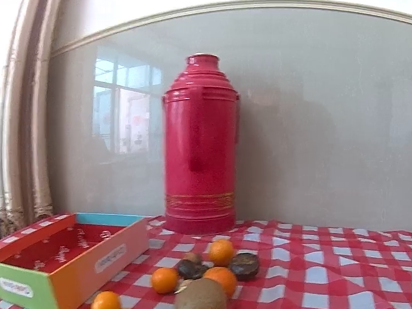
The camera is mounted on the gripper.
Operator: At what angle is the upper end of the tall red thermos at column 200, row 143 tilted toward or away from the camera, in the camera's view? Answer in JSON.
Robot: {"direction": "toward", "degrees": 1}
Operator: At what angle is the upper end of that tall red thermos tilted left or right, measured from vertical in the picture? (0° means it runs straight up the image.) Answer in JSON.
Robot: {"direction": "none", "degrees": 0}
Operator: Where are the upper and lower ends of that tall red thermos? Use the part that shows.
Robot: column 203, row 53 and column 202, row 234
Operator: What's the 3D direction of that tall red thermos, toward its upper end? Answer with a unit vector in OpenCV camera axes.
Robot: [-0.01, -1.00, -0.05]
